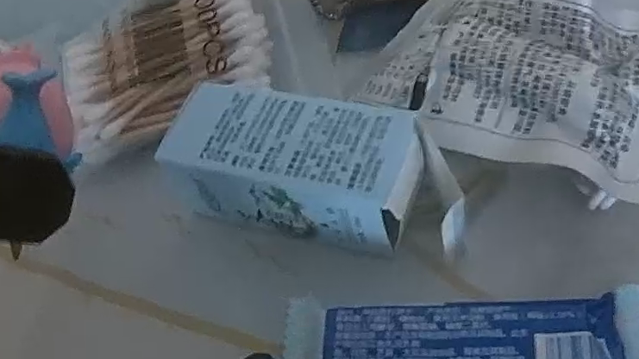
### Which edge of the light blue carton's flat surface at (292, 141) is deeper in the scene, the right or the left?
the left edge

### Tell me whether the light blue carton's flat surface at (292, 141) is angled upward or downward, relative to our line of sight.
upward

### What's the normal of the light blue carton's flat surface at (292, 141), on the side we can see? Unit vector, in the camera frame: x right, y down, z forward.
[-0.22, -0.59, -0.77]

